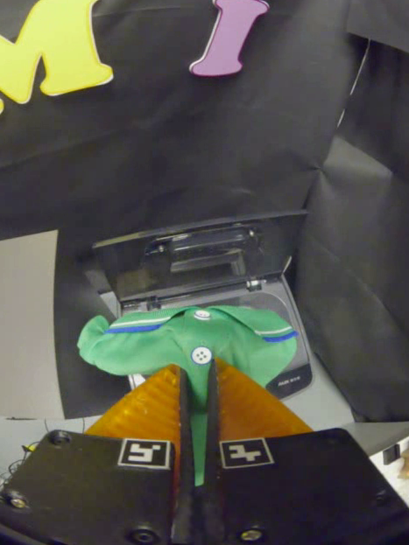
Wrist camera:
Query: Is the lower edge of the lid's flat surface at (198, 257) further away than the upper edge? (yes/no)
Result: Yes
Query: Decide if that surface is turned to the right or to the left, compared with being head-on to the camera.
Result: Right
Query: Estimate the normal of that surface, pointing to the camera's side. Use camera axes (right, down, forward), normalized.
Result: [0.27, 0.79, -0.56]
